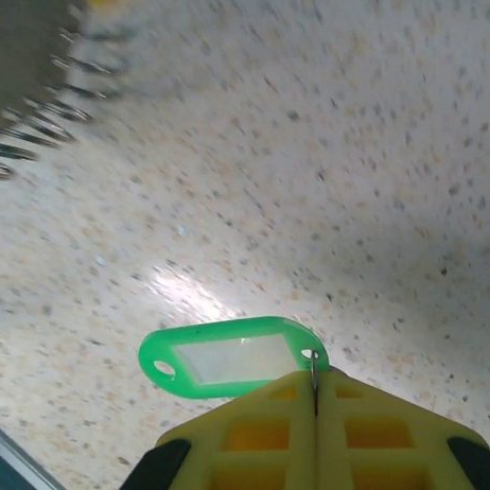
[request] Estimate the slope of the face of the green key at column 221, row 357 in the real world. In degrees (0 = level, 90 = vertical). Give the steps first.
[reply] Normal (right, down, forward): [-0.30, 0.42, -0.86]
Up: [-0.40, 0.03, -0.92]
Result: 24 degrees
